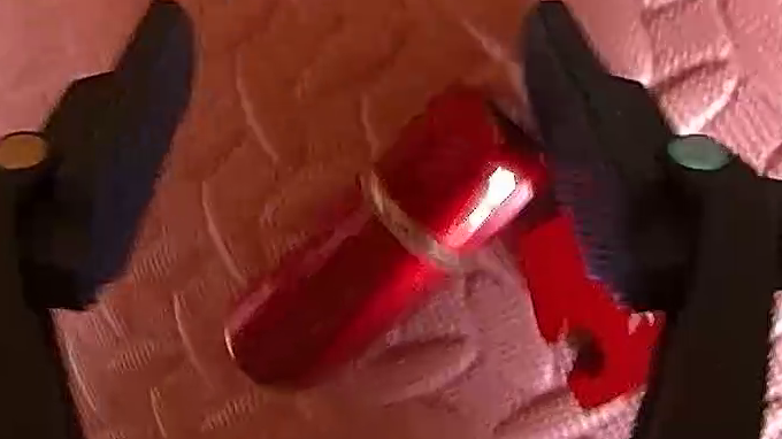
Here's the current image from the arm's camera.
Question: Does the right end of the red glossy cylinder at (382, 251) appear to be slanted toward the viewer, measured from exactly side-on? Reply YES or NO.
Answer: YES

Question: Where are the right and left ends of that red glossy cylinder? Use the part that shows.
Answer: (508, 117) and (246, 373)

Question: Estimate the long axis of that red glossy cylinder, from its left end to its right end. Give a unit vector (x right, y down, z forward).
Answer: [0.63, -0.68, -0.38]

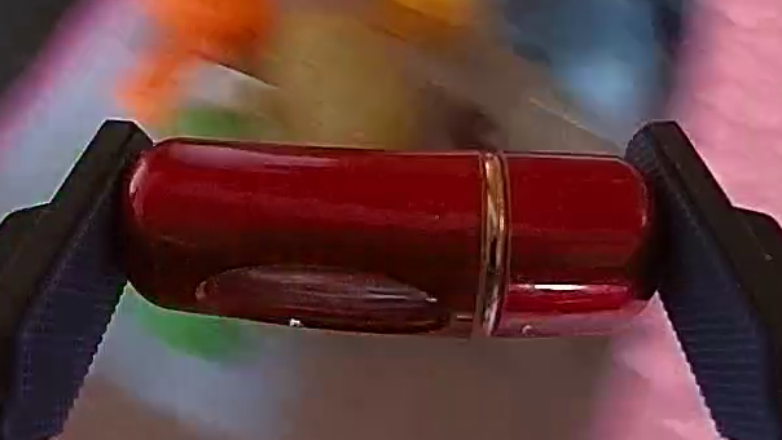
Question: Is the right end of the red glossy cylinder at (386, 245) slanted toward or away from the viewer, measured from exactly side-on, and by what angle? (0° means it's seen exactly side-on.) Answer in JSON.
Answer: {"direction": "toward", "degrees": 3}

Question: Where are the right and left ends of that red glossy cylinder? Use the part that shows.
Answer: (651, 239) and (121, 226)

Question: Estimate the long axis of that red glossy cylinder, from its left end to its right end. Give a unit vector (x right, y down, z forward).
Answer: [1.00, 0.02, -0.04]

